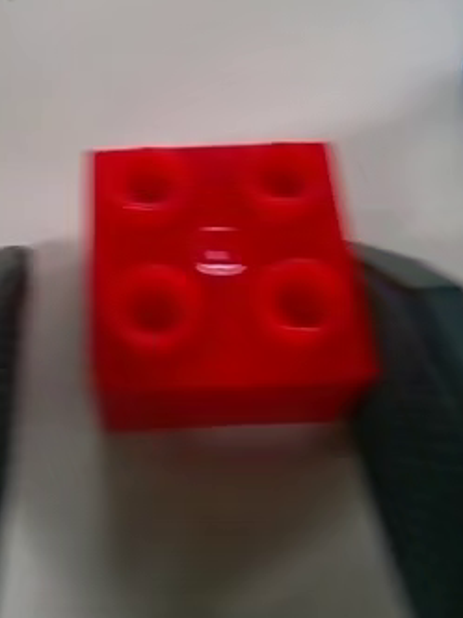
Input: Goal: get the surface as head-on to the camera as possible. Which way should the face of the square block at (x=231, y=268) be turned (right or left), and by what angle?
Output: turn it 8 degrees left
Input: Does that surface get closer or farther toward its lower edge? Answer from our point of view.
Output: closer
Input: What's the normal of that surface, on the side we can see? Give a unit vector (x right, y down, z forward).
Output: [0.13, -0.37, -0.92]
